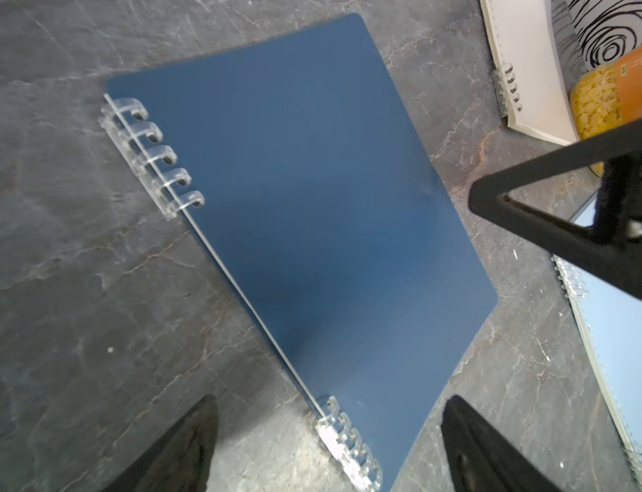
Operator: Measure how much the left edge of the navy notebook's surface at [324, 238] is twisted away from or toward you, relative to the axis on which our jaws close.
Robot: 29 degrees toward
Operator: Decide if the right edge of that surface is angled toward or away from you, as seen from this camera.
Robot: away
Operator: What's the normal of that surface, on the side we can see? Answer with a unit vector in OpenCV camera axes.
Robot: [0.45, -0.18, -0.88]
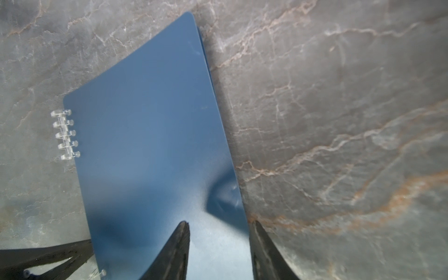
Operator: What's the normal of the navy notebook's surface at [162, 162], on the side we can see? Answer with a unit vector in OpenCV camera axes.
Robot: [-0.30, 0.08, -0.95]
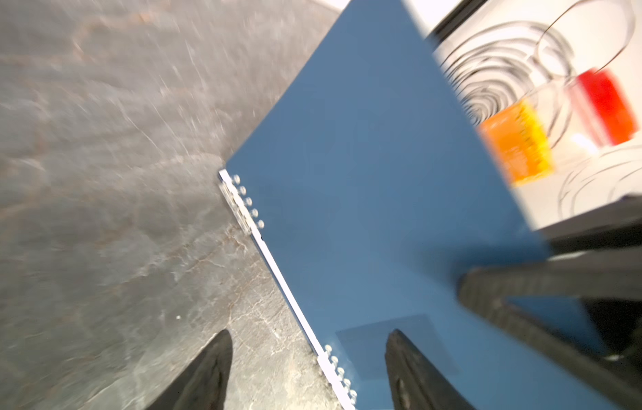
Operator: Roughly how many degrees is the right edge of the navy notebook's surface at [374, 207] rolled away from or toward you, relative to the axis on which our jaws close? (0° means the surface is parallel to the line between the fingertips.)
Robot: 30 degrees toward
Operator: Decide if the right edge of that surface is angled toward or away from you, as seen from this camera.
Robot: toward
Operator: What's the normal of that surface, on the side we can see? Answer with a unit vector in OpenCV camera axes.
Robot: [-0.46, 0.28, -0.84]
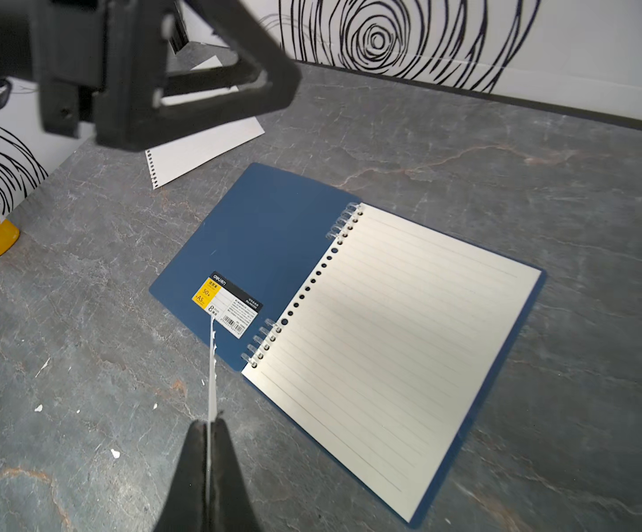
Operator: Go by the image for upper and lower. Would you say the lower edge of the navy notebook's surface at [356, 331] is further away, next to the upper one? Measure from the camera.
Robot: no
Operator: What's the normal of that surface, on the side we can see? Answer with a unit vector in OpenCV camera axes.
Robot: [-0.03, -0.48, -0.87]
